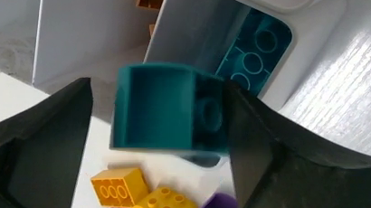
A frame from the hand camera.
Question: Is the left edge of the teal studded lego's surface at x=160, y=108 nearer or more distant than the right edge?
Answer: more distant

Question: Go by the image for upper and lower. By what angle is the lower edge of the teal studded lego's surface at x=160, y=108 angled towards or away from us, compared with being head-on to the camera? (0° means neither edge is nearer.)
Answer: 7 degrees towards

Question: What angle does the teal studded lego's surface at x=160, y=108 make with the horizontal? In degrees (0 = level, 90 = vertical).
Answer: 42 degrees

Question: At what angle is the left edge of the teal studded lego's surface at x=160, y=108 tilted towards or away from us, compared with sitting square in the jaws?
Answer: 13 degrees away

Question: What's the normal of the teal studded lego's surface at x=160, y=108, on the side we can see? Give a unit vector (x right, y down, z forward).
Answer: x=-0.19, y=-0.12, z=-0.97

